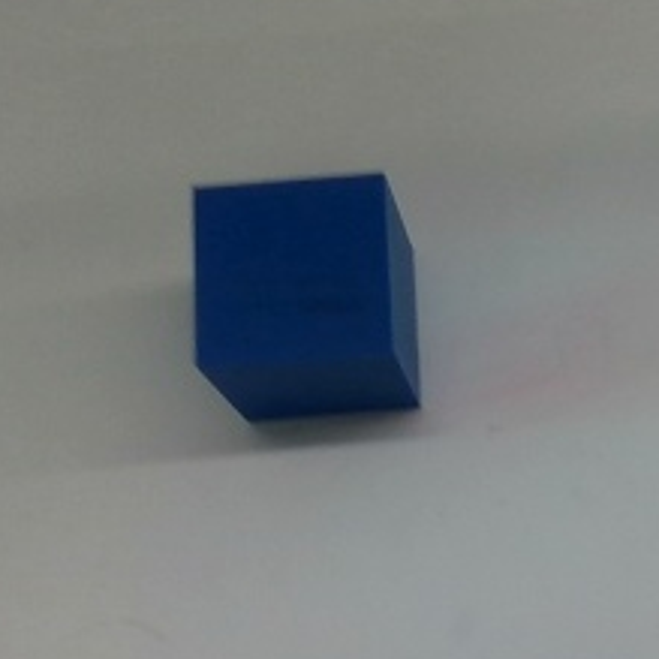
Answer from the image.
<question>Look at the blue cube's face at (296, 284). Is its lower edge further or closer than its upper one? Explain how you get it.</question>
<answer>Normal (right, down, forward): (-0.17, -0.31, -0.94)
Result: Closer.</answer>
